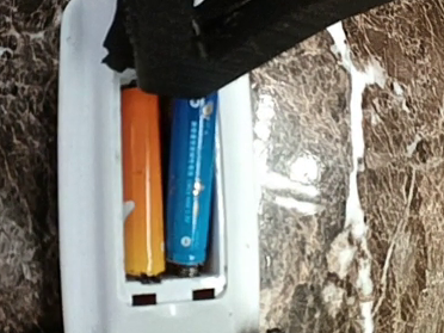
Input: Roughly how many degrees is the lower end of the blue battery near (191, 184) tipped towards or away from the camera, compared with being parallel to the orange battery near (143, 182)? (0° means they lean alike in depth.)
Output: 3 deg away
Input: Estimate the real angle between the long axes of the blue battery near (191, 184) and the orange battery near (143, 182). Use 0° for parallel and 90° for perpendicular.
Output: 6 deg
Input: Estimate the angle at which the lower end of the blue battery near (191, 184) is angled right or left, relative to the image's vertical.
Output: 3 deg left
